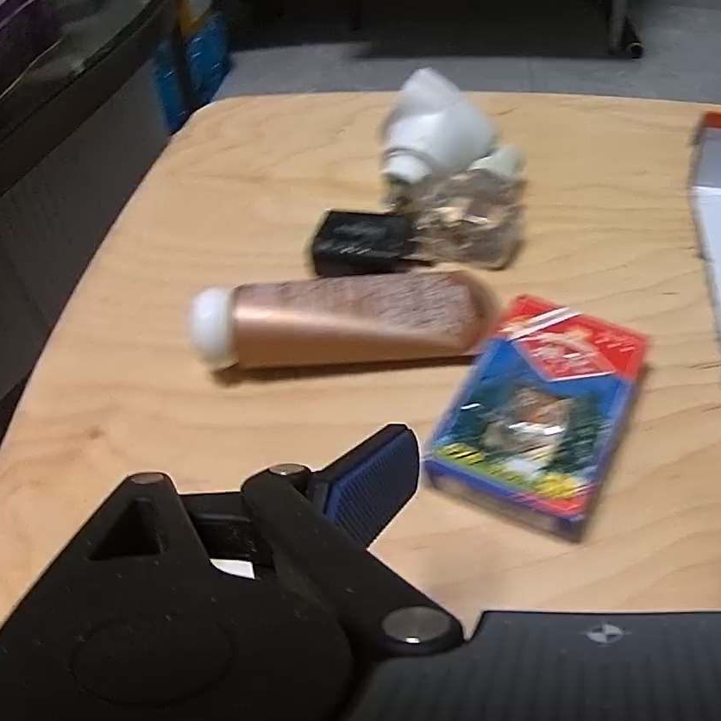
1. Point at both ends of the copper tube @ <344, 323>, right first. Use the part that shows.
<501, 309> and <189, 337>
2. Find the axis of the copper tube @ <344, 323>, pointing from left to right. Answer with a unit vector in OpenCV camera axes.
x=0.99, y=-0.10, z=0.05
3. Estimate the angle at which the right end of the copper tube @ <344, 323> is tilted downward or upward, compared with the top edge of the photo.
5 degrees upward
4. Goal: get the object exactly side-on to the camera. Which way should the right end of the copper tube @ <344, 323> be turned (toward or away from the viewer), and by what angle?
turn it 2 degrees toward the viewer
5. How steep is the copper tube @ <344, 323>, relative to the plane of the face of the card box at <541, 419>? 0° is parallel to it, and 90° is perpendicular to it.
8 degrees
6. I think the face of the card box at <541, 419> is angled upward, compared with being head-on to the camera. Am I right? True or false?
true
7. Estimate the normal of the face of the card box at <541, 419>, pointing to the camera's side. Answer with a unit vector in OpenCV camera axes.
x=-0.18, y=-0.64, z=-0.75
